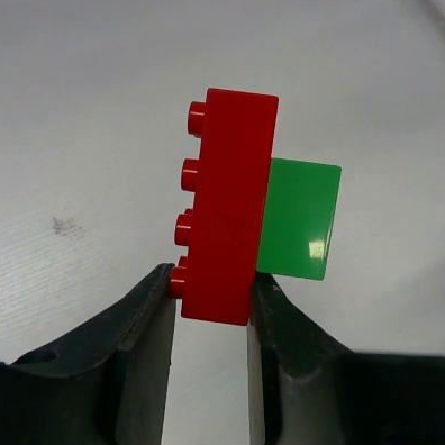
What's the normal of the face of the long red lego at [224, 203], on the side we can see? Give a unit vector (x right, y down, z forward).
[-0.14, 0.11, -0.98]
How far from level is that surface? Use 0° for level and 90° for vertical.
30 deg.
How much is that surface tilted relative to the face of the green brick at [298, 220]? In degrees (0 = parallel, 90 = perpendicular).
3 deg.
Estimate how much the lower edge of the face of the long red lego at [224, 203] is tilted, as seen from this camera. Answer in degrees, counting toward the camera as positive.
-4
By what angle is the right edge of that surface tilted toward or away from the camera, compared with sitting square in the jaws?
8 deg toward.
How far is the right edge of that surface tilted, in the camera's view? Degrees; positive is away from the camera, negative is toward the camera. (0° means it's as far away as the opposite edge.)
-8
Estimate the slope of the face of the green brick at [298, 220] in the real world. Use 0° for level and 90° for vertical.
28 deg.
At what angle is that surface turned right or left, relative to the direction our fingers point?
6 deg left.
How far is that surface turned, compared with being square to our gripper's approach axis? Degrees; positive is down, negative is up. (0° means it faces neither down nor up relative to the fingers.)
-43
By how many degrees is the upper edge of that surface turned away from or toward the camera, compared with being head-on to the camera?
7 deg toward.
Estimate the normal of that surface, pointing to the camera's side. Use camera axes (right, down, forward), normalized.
[-0.09, 0.12, -0.99]
